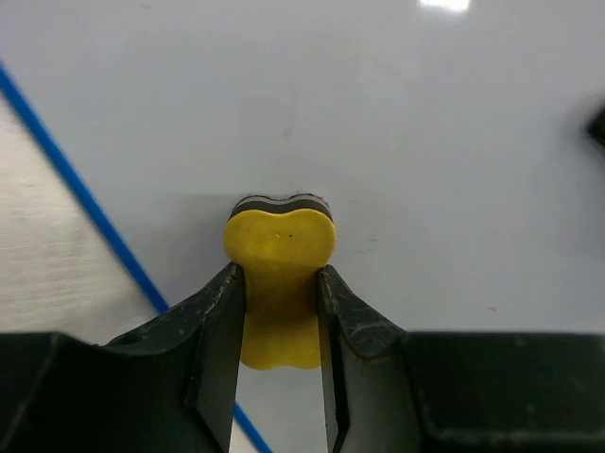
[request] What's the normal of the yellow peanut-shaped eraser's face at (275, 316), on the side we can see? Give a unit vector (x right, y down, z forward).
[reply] [0.06, 0.31, -0.95]
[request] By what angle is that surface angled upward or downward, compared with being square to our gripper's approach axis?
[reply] 32° upward
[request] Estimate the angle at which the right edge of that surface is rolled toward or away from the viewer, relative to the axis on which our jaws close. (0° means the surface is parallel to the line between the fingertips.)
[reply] 3° away from the viewer
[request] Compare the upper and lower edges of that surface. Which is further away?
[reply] The lower edge
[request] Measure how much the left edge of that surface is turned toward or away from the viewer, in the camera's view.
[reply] 0°
